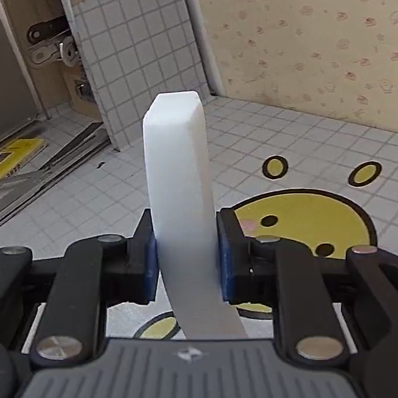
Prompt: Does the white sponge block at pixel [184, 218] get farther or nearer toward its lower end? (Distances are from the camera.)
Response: farther

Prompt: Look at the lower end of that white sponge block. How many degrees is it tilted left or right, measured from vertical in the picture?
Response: right by 7 deg

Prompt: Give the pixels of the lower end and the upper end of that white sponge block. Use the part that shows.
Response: [199, 344] and [170, 92]

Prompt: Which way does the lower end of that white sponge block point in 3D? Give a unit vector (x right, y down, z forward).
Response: [0.10, 0.96, 0.26]

